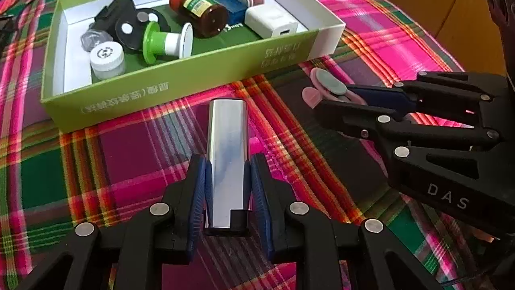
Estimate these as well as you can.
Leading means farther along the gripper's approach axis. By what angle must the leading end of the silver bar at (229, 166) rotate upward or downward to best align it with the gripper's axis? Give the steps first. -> Ends: upper (229, 99); lower (227, 234)
Axis, lower to upper (right, down, forward): (-0.05, -0.88, 0.47)
Fingers: (-0.13, -0.44, 0.89)
Result: turn it downward by 35 degrees
